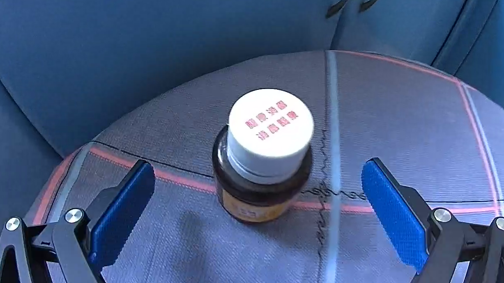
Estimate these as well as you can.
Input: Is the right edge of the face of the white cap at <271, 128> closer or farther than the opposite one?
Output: farther
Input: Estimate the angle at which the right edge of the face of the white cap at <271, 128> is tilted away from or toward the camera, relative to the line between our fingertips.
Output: 5 deg away
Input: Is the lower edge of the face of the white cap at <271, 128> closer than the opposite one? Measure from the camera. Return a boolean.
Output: true
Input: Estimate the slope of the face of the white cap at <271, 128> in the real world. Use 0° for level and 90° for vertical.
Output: 1 deg
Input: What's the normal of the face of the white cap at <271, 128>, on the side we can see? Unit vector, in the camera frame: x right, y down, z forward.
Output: [0.09, -0.50, -0.86]
